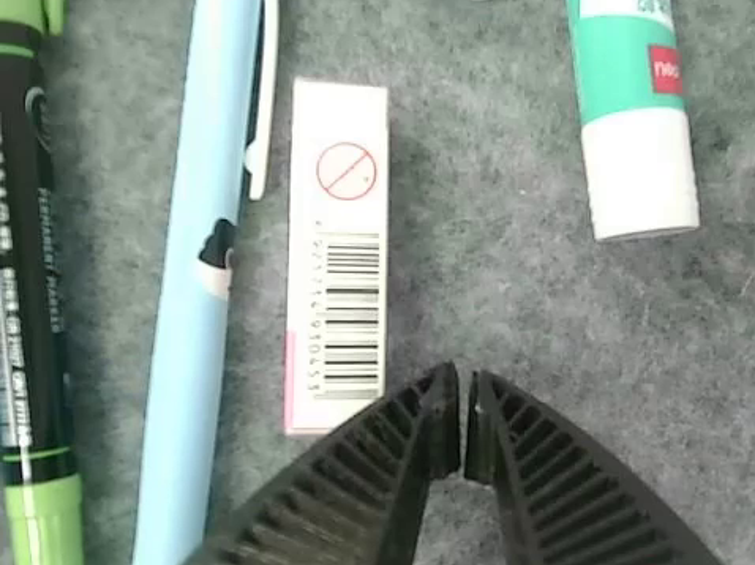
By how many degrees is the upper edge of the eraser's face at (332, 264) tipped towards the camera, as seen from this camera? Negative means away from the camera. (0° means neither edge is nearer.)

-4

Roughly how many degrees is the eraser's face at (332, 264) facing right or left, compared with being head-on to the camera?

Left by 4 degrees

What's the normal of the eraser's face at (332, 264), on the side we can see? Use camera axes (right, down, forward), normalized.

x=0.00, y=-0.05, z=-1.00

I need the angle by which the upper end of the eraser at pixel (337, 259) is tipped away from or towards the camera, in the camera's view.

Away by 4 degrees

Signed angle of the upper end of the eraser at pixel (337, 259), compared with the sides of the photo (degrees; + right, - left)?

2

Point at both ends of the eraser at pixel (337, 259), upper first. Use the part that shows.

(345, 83) and (330, 434)

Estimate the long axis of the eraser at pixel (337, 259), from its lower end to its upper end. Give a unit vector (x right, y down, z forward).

x=0.04, y=-1.00, z=0.04

